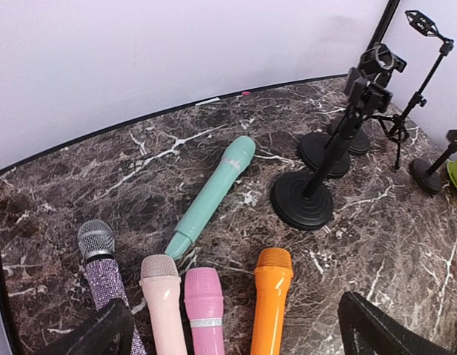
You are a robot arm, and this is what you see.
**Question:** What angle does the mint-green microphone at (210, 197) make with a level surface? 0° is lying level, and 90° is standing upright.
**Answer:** 4 degrees.

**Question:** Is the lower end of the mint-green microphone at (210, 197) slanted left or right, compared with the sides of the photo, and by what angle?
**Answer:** Left by 35 degrees.

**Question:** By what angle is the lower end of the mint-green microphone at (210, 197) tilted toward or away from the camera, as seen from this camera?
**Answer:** Toward by 29 degrees.

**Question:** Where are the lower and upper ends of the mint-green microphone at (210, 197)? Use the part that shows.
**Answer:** (169, 256) and (251, 138)

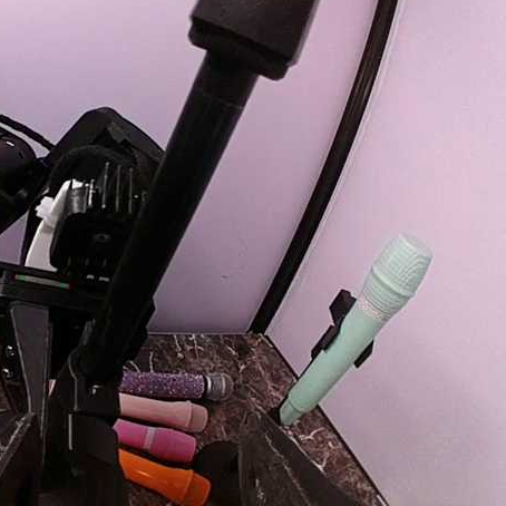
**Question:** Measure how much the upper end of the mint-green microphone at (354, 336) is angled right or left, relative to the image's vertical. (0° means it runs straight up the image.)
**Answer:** Right by 37 degrees.

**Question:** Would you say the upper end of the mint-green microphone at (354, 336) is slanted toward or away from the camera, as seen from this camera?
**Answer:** Toward.

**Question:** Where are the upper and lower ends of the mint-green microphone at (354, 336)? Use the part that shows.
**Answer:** (418, 240) and (280, 423)

